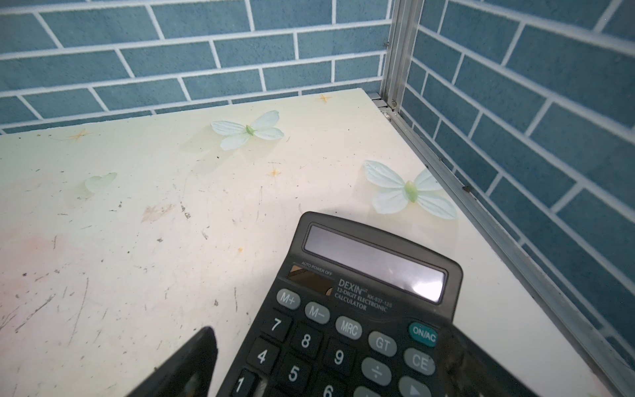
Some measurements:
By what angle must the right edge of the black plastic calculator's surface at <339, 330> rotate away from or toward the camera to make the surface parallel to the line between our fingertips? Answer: Turn it 4 degrees away from the camera
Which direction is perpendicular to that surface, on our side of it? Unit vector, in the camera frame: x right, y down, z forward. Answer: (-0.08, -0.60, -0.79)
